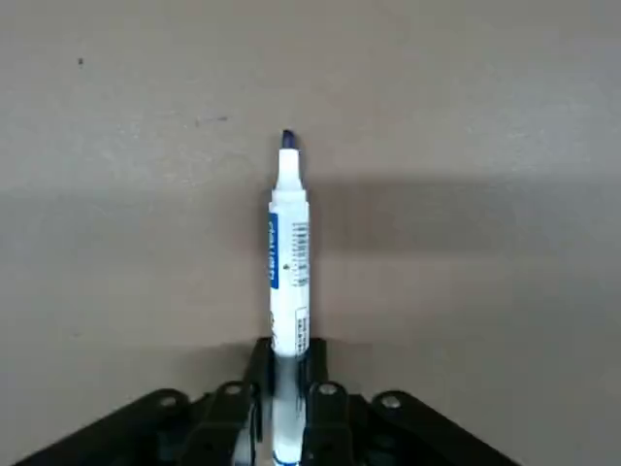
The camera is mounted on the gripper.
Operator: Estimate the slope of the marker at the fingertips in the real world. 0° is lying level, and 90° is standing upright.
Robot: 2 deg.
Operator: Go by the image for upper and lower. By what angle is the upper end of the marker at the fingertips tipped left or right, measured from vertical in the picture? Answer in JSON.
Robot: {"direction": "none", "degrees": 0}
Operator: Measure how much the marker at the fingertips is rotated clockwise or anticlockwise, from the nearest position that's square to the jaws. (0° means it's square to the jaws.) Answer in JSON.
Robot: {"direction": "clockwise", "degrees": 1}
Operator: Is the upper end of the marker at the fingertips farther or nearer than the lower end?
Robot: Nearer.
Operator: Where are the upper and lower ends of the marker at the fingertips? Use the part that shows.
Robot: (290, 130) and (288, 465)
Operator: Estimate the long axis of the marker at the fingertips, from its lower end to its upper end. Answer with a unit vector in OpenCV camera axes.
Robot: (0.01, -1.00, -0.08)
